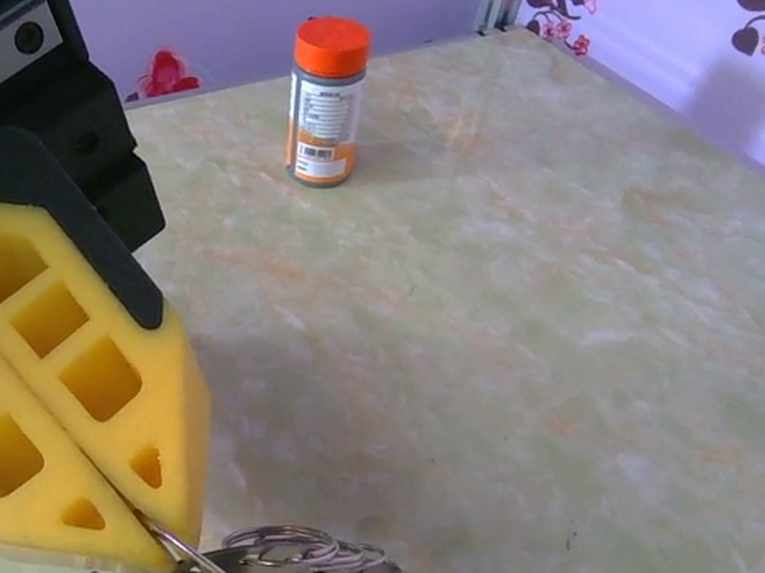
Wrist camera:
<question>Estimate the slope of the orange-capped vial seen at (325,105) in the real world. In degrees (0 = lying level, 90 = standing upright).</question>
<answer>89 degrees</answer>
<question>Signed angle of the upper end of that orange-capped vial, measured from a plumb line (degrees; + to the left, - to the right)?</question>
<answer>0</answer>
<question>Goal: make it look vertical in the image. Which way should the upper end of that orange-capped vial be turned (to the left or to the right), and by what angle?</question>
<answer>turn it left by 6 degrees</answer>
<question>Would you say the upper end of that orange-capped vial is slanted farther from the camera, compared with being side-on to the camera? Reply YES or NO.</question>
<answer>NO</answer>
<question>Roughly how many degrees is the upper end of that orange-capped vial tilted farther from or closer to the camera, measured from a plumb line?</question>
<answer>farther by 1 degree</answer>
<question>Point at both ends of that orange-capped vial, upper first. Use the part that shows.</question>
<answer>(334,17) and (317,186)</answer>
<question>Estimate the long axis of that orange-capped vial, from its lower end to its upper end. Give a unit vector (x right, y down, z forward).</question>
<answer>(0.15, -0.74, -0.66)</answer>
